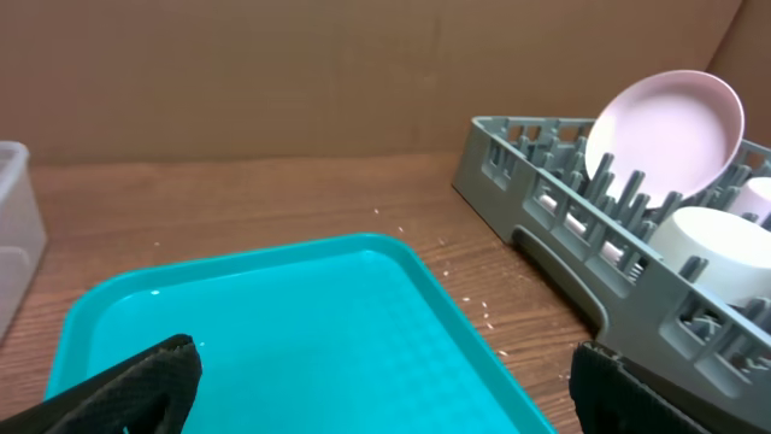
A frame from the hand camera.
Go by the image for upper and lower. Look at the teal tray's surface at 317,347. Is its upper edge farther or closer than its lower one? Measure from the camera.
farther

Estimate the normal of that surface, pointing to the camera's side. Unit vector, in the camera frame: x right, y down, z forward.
(0.13, -0.83, -0.54)

